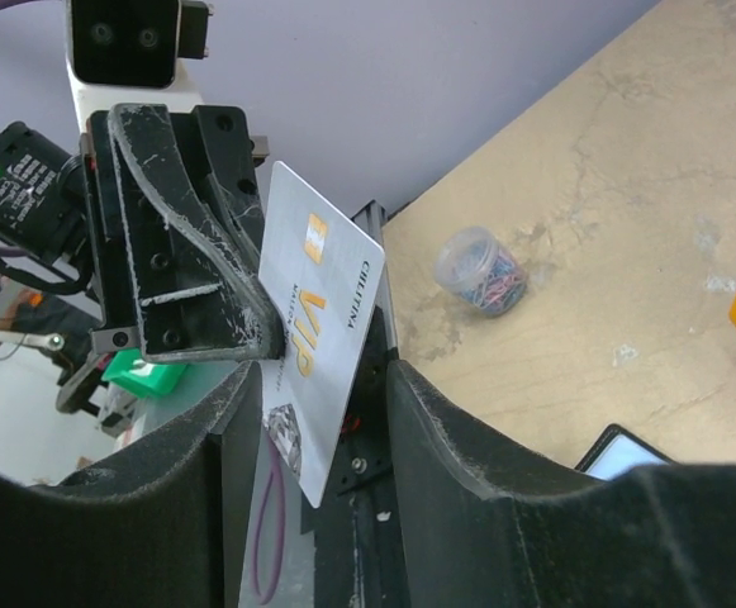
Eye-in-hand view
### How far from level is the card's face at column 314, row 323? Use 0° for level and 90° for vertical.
39 degrees

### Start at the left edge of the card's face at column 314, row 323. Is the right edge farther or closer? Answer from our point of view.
closer

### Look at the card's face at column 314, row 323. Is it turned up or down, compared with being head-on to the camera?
down

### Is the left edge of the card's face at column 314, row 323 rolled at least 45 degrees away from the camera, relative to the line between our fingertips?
yes

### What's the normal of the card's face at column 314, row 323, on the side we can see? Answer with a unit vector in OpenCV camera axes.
x=-0.81, y=0.14, z=-0.57

